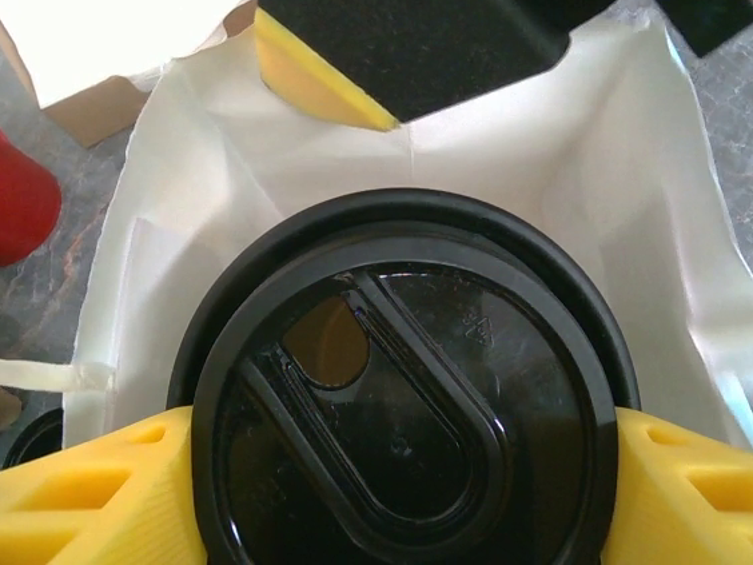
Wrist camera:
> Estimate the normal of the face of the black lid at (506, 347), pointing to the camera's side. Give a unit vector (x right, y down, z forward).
(-0.06, -0.02, -1.00)
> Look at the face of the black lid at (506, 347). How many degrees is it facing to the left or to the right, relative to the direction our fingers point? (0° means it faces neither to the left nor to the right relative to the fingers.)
right by 1°
